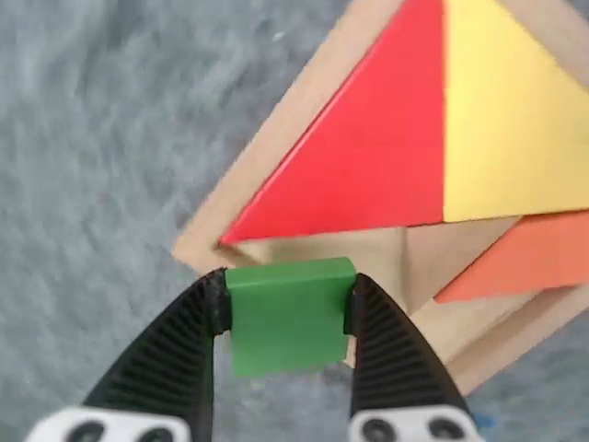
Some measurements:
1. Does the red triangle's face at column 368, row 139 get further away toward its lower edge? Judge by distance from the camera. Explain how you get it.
Normal (right, down, forward): [-0.03, 0.42, -0.91]
Result: yes
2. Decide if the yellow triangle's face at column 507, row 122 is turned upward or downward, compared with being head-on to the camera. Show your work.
Normal (right, down, forward): [-0.01, 0.42, -0.91]
Result: downward
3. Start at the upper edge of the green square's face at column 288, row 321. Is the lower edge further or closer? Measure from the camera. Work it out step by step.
Normal (right, down, forward): [0.16, 0.50, -0.85]
Result: further
